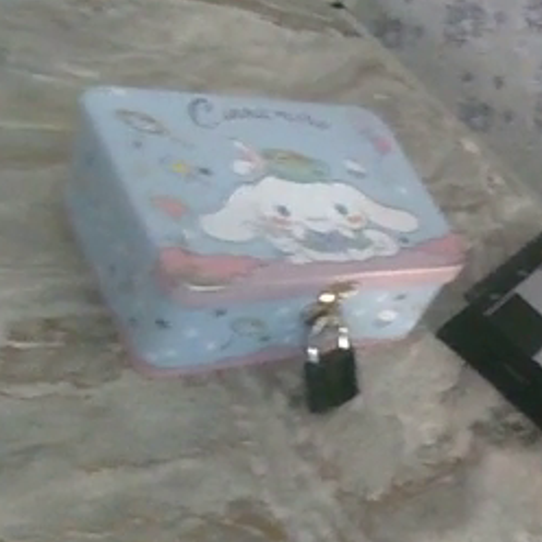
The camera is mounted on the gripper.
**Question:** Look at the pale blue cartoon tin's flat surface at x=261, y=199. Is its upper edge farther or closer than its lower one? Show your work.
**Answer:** Normal (right, down, forward): x=0.33, y=-0.64, z=-0.69
Result: farther

